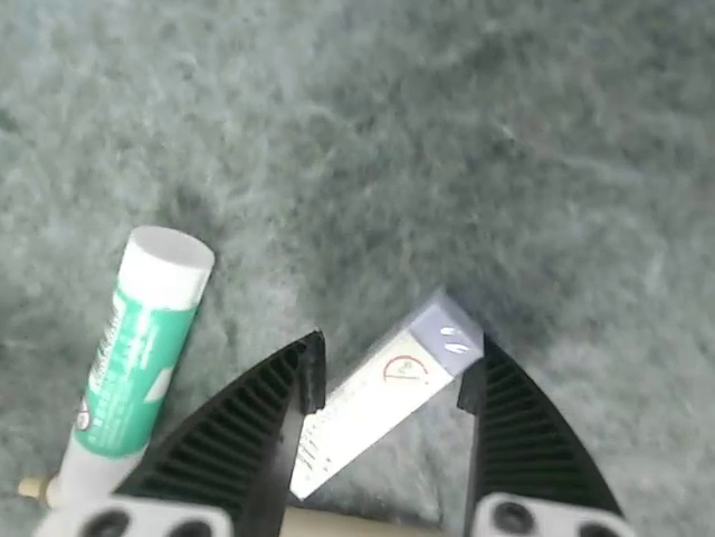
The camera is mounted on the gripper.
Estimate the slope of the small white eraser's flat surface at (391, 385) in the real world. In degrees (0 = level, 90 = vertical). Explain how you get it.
Normal (right, down, forward): x=-0.21, y=0.22, z=-0.95
Up: x=-0.25, y=0.23, z=-0.94
Result: 2°
